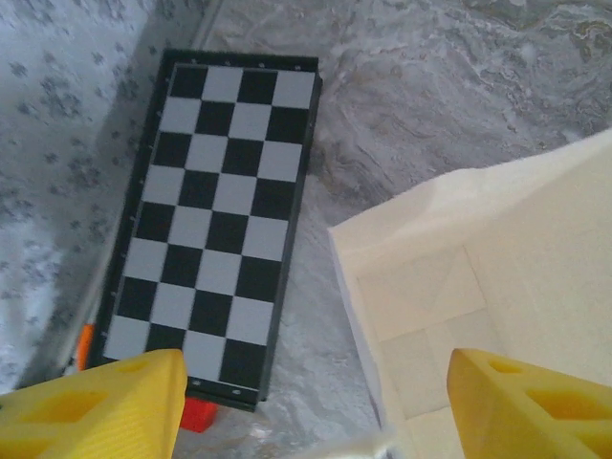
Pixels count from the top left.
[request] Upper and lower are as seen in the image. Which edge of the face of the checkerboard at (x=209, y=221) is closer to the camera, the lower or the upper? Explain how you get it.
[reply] Normal (right, down, forward): (-0.16, -0.18, -0.97)
Result: the lower edge
